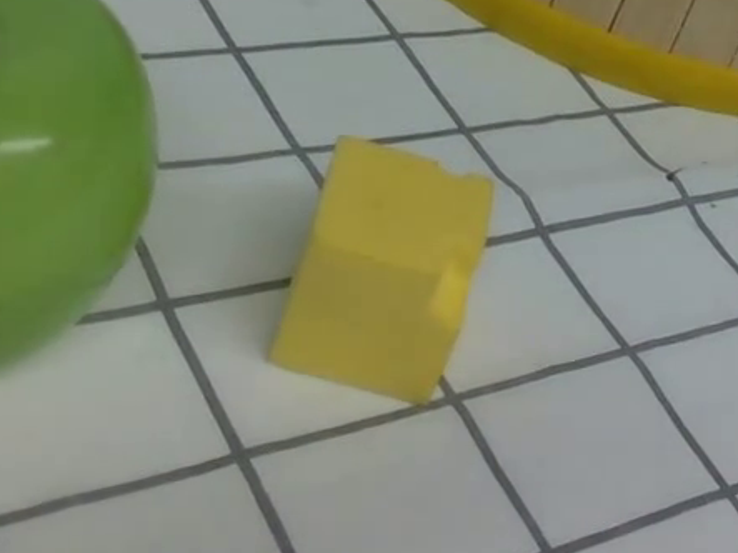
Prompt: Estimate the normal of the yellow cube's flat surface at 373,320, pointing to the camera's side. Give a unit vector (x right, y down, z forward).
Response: x=-0.12, y=0.64, z=-0.76

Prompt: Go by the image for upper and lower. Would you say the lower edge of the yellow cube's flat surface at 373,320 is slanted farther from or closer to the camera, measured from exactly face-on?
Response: farther

